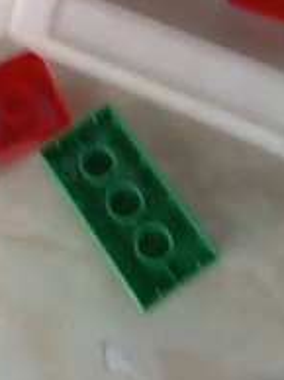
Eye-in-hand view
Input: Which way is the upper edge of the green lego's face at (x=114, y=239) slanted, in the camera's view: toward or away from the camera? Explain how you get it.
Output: Normal (right, down, forward): (0.07, -0.28, -0.96)
Result: away
